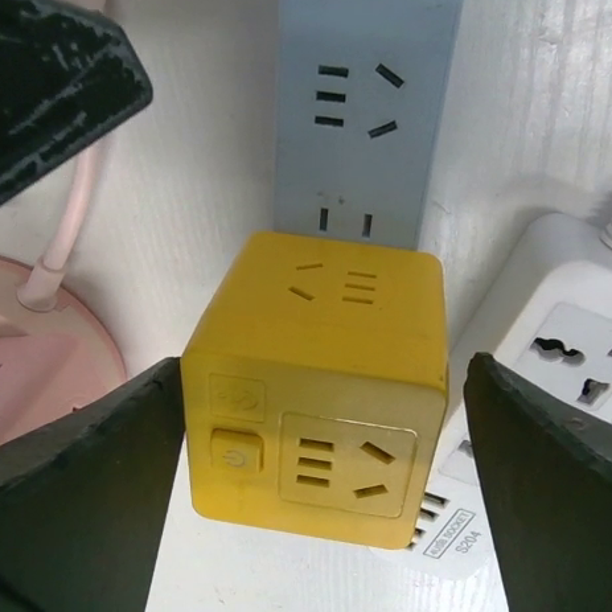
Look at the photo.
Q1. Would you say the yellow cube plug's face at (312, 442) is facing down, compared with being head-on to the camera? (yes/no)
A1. Yes.

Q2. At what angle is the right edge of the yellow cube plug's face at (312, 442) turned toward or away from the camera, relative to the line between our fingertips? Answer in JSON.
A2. {"direction": "toward", "degrees": 7}

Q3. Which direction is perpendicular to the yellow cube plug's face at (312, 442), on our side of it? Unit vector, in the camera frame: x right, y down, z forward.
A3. x=-0.16, y=0.44, z=-0.88

